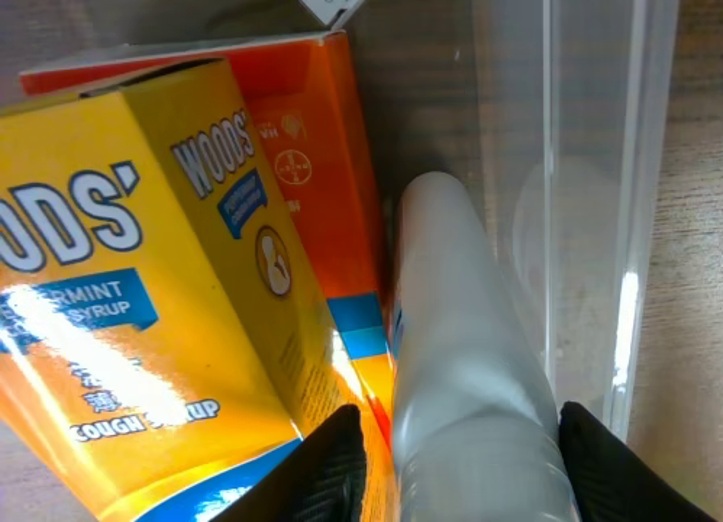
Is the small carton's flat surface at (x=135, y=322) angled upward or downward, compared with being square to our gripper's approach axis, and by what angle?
Down by 1°.
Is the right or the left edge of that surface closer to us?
Right.
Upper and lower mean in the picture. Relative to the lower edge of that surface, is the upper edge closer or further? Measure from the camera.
Closer.
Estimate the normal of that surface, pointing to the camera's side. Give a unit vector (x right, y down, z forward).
[-0.11, 0.45, -0.89]
